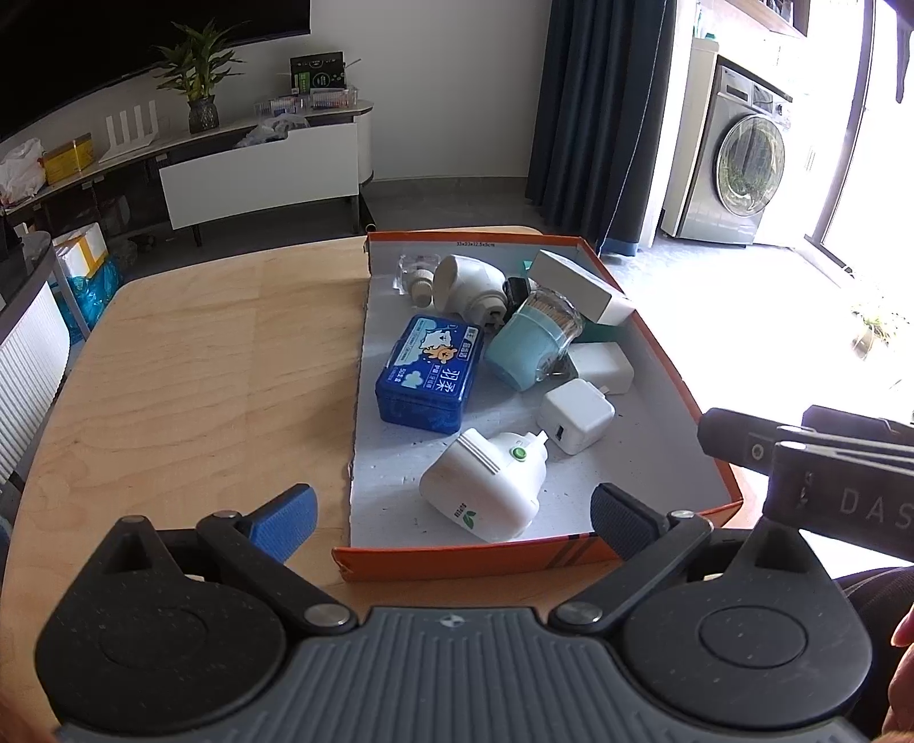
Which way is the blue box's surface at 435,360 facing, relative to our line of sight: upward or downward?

up

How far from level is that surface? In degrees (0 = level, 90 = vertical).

1 degree

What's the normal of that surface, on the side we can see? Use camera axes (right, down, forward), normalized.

(0.04, -0.73, -0.68)

